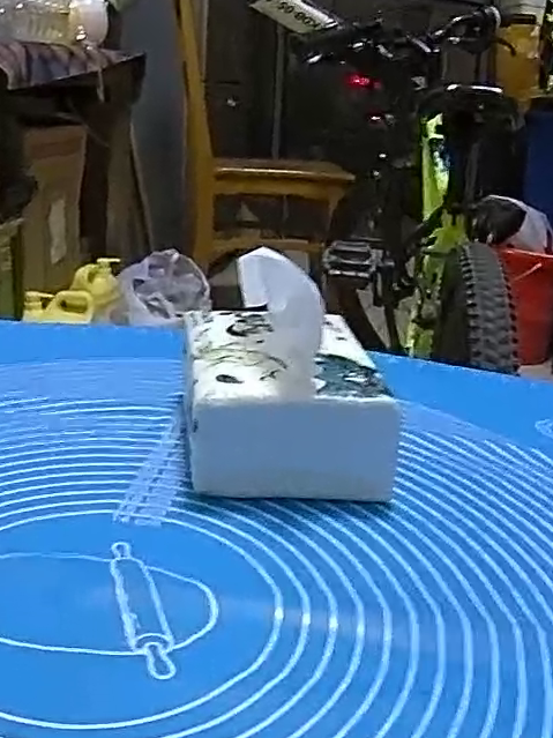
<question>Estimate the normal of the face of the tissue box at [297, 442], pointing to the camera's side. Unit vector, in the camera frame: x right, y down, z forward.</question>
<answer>[0.12, 0.26, -0.96]</answer>
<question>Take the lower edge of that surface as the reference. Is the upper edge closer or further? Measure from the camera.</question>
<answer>Closer</answer>
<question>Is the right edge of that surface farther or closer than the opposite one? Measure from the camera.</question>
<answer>Farther</answer>
